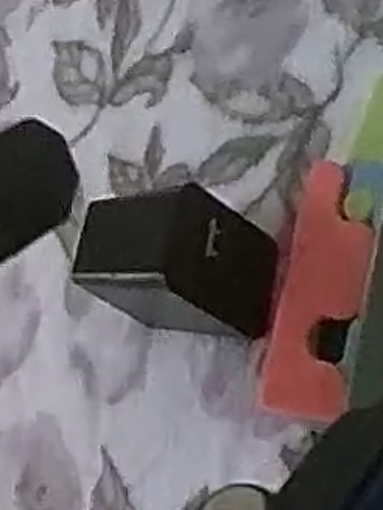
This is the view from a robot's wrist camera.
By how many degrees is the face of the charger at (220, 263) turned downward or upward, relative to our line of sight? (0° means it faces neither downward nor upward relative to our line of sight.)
Upward by 3°.
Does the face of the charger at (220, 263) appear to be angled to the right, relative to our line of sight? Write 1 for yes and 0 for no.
1
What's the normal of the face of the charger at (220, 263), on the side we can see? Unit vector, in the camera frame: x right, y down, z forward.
x=0.66, y=-0.04, z=-0.75
